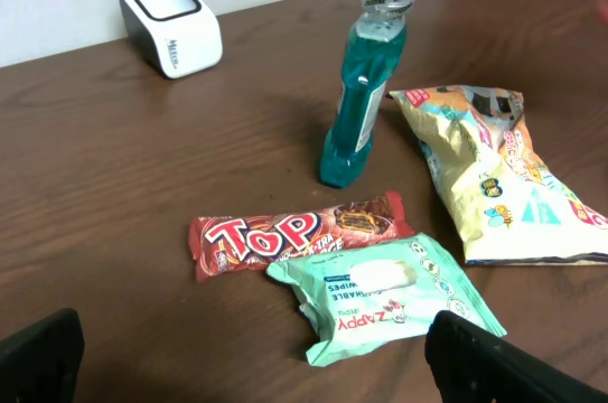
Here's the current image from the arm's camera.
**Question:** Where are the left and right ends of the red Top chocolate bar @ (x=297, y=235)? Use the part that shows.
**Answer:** (x=191, y=254) and (x=410, y=215)

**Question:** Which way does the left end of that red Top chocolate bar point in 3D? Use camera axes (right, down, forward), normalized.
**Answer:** x=-0.94, y=0.16, z=-0.29

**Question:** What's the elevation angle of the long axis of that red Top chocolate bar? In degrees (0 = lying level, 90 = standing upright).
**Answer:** 1 degree

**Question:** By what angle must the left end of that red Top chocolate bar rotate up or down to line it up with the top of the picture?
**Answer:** turn it 10 degrees up

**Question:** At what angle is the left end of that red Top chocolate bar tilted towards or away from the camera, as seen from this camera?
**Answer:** 16 degrees towards

